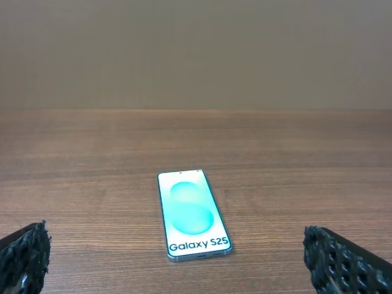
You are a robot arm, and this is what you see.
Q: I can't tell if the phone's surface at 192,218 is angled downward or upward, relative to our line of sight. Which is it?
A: Upward.
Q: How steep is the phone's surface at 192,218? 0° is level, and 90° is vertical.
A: 1°.
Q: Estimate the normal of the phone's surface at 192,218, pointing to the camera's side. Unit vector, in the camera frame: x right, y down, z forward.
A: x=0.03, y=-0.85, z=-0.52
